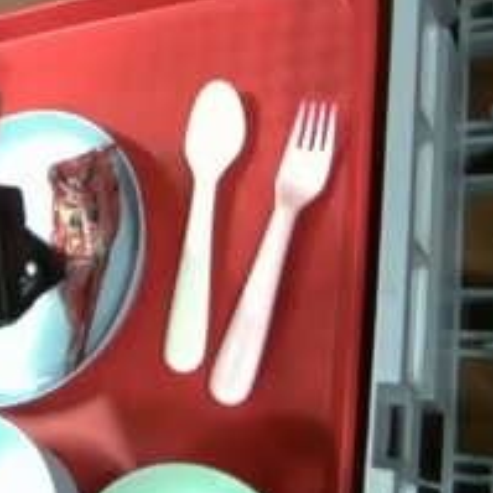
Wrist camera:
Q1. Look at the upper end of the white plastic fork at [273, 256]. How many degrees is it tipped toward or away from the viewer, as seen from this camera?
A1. Away from the viewer by 11 degrees

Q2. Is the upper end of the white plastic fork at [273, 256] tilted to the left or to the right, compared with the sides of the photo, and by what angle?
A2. To the right by 19 degrees

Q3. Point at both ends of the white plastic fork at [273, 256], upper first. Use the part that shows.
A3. [326, 103] and [221, 403]

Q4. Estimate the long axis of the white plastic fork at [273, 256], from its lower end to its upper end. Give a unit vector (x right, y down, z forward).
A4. x=0.32, y=-0.93, z=0.19

